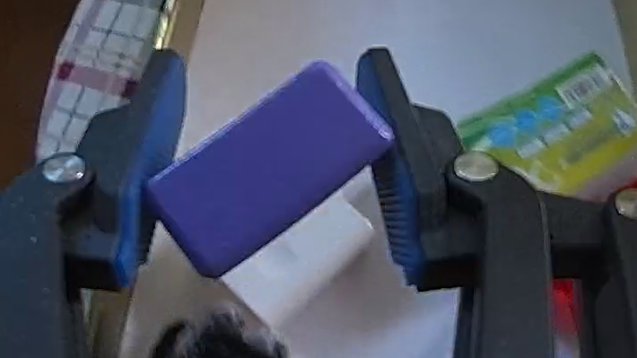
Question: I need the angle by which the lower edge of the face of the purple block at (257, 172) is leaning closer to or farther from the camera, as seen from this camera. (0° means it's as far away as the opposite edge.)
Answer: closer by 5 deg

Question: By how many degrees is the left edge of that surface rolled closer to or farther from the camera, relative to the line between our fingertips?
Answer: closer by 3 deg

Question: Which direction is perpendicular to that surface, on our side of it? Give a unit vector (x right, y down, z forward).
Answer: x=0.15, y=-0.08, z=-0.99

